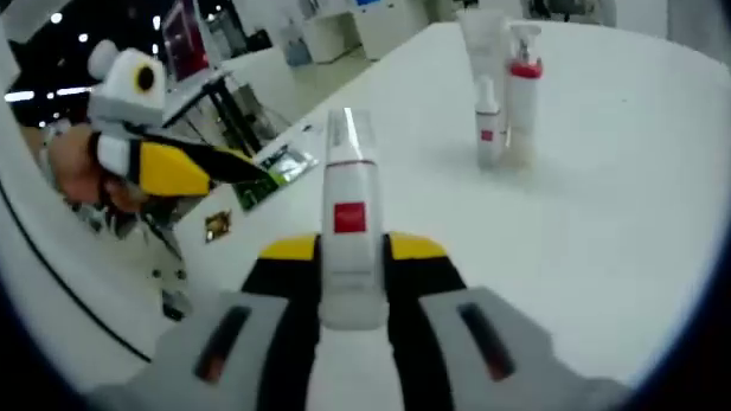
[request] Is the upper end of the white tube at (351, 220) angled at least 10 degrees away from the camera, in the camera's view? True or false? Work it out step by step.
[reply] Ends: upper (351, 108); lower (351, 329)
Axis, lower to upper (right, down, forward): [-0.02, -0.94, 0.34]
Result: True
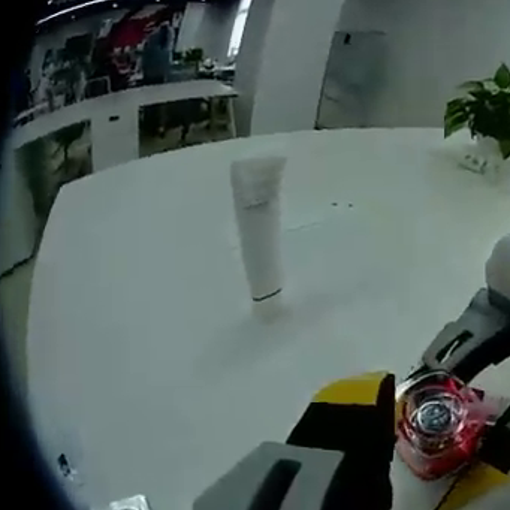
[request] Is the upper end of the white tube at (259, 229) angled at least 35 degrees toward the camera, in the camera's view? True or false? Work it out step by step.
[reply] Ends: upper (256, 158); lower (268, 299)
Axis, lower to upper (right, down, forward): [-0.12, -0.88, -0.46]
Result: False
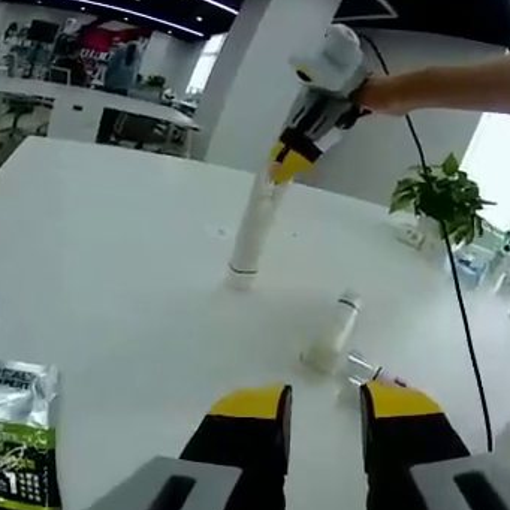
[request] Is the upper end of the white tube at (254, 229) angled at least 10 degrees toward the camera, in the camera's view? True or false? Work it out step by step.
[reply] Ends: upper (275, 171); lower (235, 288)
Axis, lower to upper (right, down, forward): [0.30, -0.88, -0.38]
Result: True
